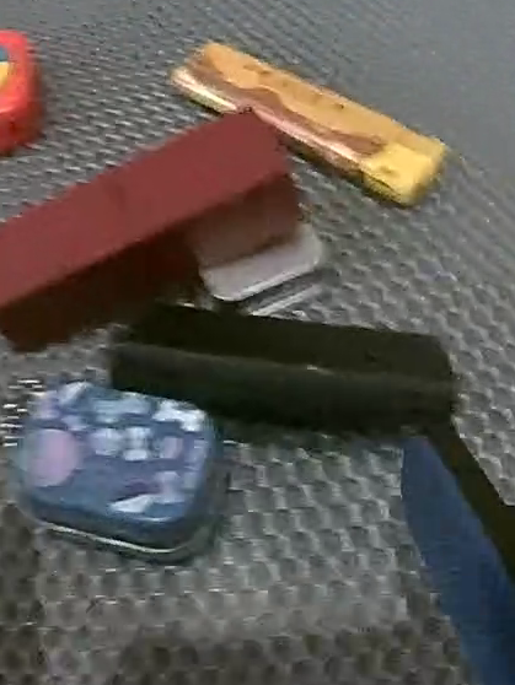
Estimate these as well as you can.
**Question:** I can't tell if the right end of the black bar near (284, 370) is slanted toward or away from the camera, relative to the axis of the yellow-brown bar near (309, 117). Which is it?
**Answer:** Away from the camera

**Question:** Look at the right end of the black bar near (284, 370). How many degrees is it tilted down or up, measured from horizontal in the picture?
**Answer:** Down by 7°

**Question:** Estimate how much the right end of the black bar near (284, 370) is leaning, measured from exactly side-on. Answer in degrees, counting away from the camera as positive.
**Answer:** 3

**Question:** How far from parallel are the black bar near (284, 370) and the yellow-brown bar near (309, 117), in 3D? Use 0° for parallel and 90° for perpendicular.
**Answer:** 30°

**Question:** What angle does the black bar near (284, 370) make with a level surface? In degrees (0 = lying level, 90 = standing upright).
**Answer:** 4°

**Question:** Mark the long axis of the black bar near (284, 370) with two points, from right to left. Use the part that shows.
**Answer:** (458, 390) and (109, 345)

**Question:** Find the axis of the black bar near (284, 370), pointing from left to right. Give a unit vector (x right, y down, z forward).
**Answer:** (0.99, 0.14, 0.01)

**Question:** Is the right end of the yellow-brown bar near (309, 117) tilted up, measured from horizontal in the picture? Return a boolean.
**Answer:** False

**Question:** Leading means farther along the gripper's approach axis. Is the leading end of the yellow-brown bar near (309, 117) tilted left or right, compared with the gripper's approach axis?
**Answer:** Left

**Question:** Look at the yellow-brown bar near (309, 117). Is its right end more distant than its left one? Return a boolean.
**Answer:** False

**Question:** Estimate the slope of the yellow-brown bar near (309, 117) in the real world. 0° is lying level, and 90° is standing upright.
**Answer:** 1°

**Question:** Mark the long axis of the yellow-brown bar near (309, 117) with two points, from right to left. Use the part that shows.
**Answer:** (437, 184) and (179, 54)

